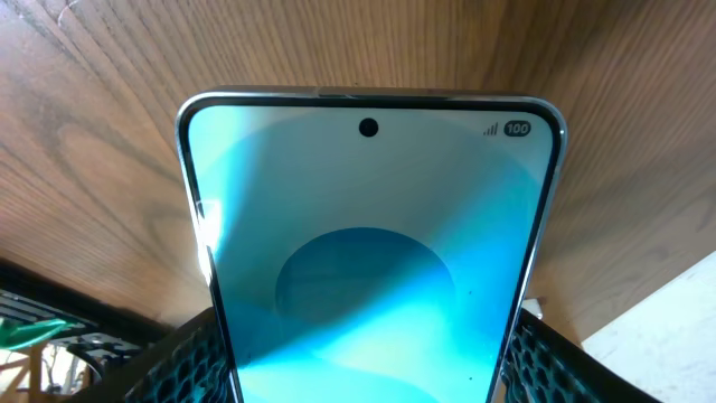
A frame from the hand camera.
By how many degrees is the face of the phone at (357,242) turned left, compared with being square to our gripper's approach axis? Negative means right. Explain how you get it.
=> Normal (right, down, forward): x=-0.04, y=0.43, z=-0.90
Fingers: x=0.01, y=-0.44, z=0.90
Result: 2
